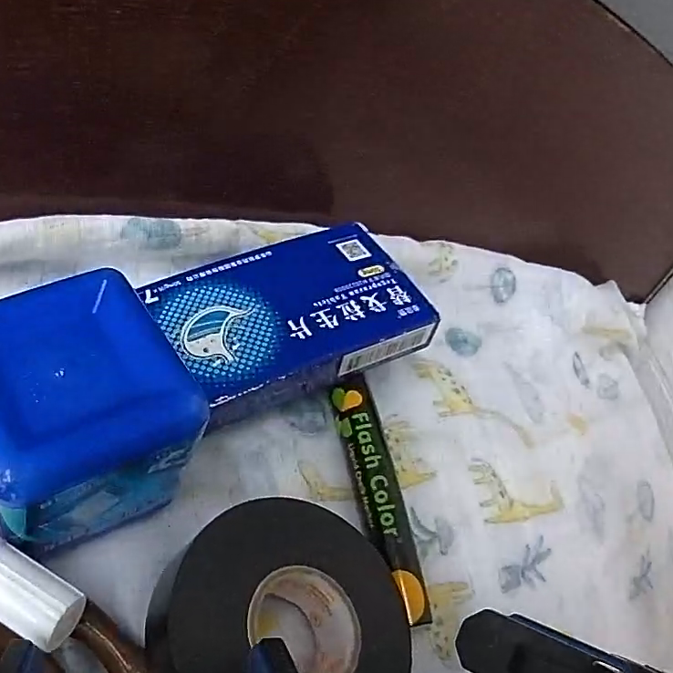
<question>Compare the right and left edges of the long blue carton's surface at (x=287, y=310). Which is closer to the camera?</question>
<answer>the left edge</answer>
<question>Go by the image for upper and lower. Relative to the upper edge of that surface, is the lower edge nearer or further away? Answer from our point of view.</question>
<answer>nearer</answer>
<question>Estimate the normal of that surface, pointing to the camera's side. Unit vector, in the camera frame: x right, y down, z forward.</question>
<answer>[0.20, -0.62, -0.76]</answer>
